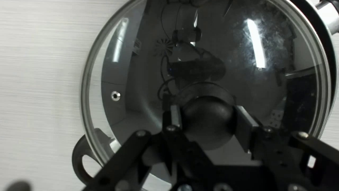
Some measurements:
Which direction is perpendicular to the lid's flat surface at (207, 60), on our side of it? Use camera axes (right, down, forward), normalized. x=-0.06, y=0.19, z=-0.98
